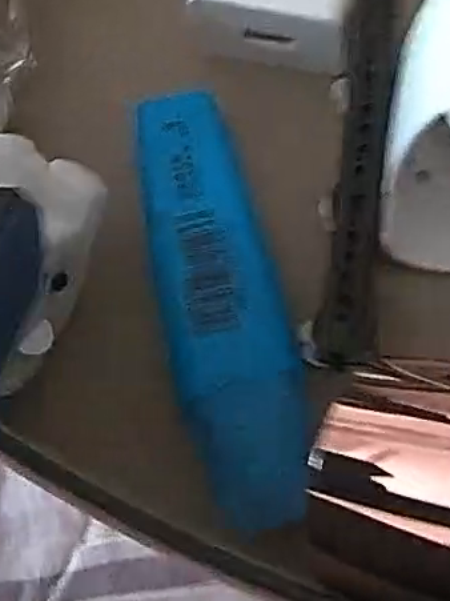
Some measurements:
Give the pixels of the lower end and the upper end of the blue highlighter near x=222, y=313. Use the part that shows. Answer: x=281, y=526 and x=169, y=96
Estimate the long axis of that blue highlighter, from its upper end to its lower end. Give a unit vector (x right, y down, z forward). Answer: (0.22, 0.90, -0.38)
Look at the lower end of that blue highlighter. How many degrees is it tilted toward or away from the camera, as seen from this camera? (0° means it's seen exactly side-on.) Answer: 23 degrees toward the camera
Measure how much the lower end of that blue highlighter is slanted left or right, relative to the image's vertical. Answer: 14 degrees right
